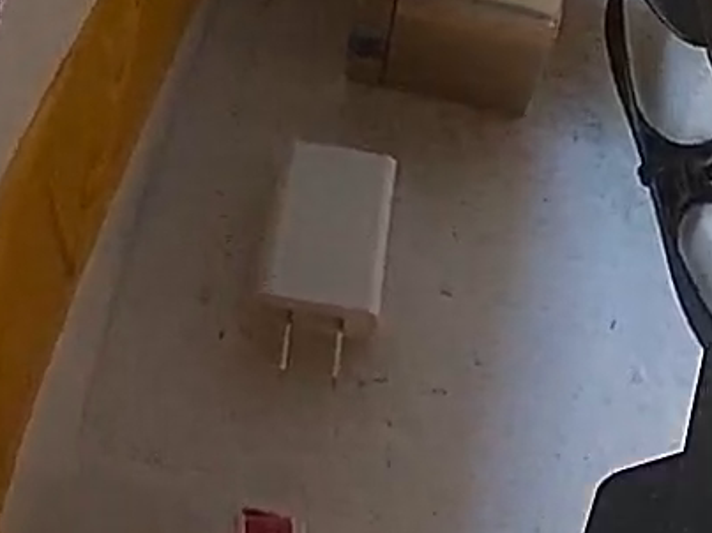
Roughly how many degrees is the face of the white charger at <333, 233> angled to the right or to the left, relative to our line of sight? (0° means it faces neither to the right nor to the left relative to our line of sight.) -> 4 deg to the right
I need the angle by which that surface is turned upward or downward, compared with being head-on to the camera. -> 23 deg upward
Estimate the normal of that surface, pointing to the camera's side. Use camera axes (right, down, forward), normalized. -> (0.08, -0.37, -0.93)
